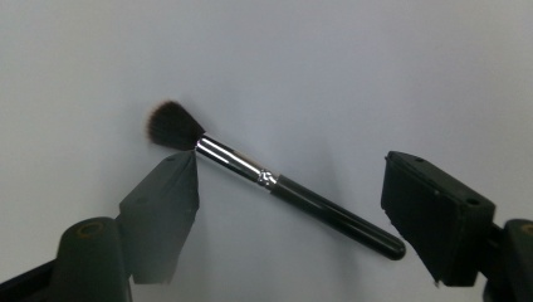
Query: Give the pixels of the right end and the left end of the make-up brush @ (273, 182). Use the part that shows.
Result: (404, 254) and (151, 115)
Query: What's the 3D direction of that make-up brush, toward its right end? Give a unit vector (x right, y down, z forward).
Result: (0.88, 0.47, -0.08)
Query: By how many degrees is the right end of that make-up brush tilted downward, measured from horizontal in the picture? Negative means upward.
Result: 29
